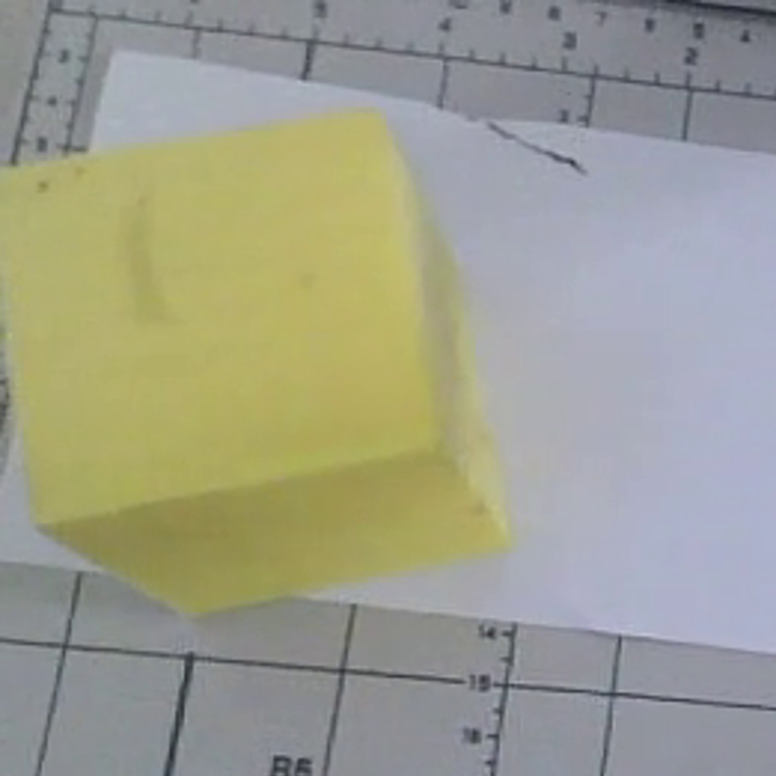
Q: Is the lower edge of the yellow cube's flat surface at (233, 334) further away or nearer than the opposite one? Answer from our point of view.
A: nearer
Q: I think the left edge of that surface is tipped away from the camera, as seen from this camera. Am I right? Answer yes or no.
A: yes
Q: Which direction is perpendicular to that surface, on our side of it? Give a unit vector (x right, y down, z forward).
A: (-0.26, -0.38, -0.89)
